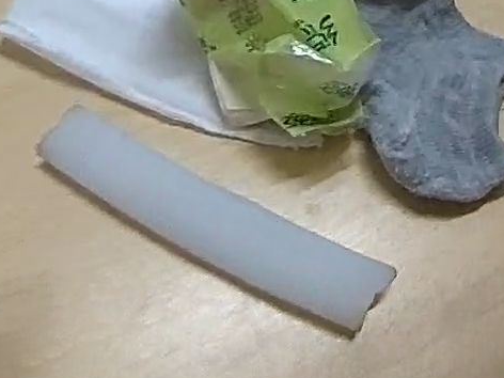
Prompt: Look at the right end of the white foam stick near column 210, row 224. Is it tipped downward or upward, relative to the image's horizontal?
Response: downward

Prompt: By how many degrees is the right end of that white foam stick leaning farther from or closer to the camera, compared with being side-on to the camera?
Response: 10 deg closer to the camera

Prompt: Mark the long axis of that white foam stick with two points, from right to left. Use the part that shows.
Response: column 378, row 305 and column 52, row 124

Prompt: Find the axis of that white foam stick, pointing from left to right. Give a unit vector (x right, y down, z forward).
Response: (0.86, 0.48, -0.14)

